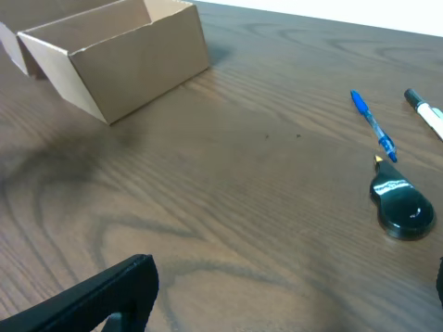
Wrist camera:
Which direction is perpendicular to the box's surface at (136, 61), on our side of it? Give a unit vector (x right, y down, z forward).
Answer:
(0.72, 0.41, -0.56)
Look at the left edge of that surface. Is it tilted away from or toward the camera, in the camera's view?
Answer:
Toward
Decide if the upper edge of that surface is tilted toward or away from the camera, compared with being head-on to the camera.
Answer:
Toward
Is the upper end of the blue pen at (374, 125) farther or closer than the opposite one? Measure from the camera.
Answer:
Farther
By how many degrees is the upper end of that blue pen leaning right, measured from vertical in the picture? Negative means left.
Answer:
-34
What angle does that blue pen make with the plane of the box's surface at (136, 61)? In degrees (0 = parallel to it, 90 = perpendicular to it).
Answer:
47 degrees
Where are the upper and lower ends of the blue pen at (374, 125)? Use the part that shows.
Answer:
(351, 90) and (398, 160)
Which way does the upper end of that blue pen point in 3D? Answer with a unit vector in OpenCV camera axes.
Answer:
(-0.05, -0.69, 0.72)
